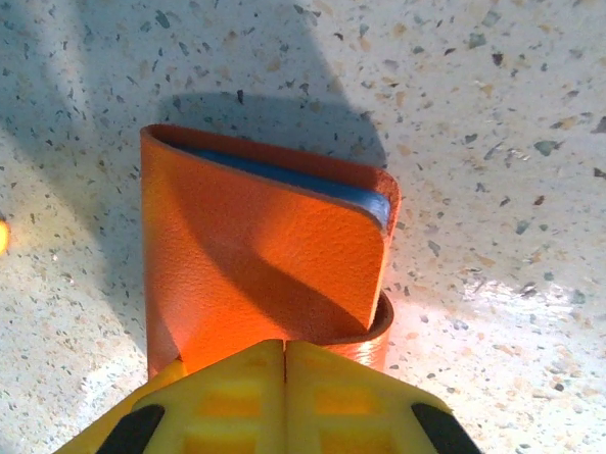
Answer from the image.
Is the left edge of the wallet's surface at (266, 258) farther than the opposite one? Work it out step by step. Normal (right, down, forward): x=-0.31, y=0.39, z=-0.87
Result: Yes.
